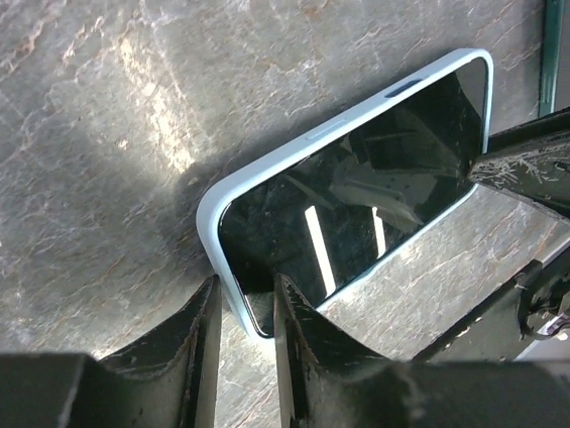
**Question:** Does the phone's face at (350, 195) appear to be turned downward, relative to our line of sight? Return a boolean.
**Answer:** true

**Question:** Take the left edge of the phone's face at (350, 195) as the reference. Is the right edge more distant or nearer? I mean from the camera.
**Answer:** more distant

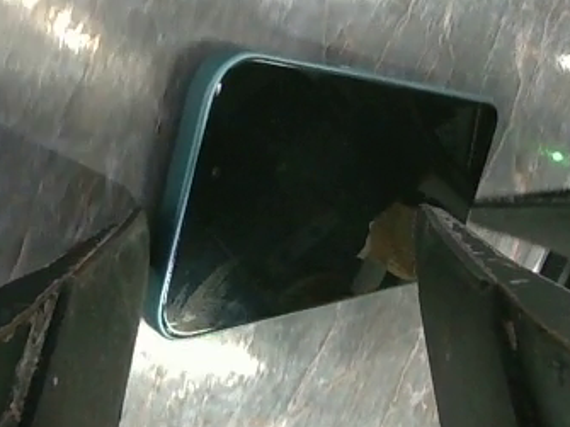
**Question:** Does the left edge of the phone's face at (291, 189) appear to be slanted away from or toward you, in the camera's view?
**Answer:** toward

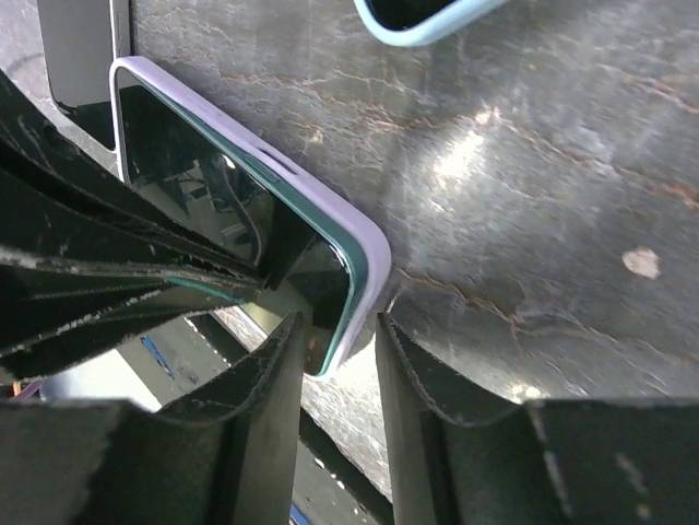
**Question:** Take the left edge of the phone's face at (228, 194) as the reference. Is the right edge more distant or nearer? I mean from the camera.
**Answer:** nearer

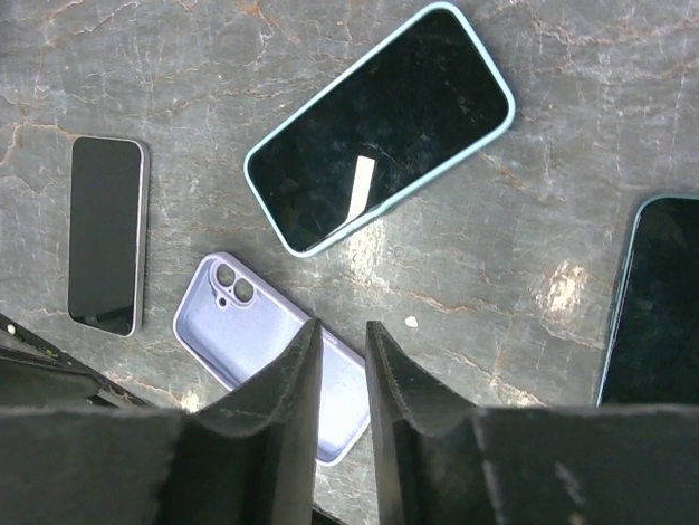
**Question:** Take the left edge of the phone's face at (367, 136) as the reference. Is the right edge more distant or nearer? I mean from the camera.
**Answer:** nearer

